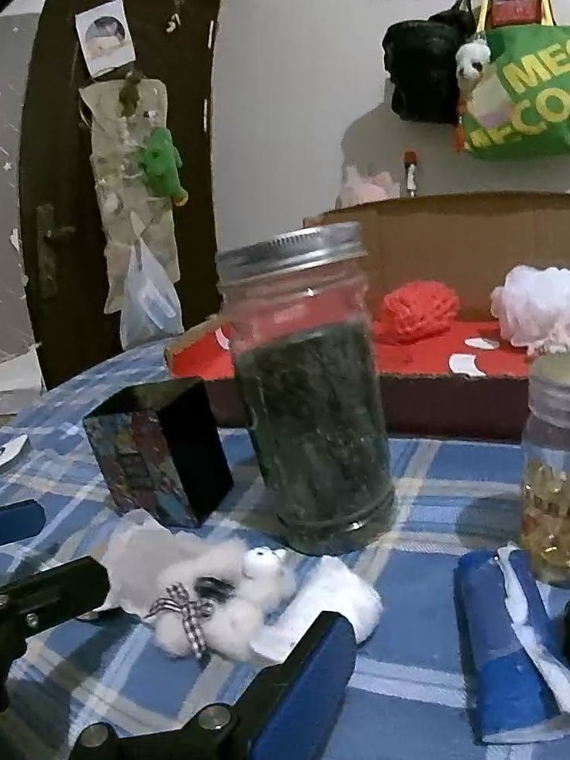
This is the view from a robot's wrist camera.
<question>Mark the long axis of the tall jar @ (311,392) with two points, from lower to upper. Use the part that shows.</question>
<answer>(349,549) and (287,232)</answer>
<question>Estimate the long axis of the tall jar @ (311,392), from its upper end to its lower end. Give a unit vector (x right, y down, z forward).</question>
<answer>x=0.22, y=0.93, z=0.29</answer>
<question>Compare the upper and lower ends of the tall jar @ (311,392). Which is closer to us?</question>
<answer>upper</answer>
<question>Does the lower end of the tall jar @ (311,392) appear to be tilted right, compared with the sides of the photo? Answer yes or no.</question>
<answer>yes</answer>
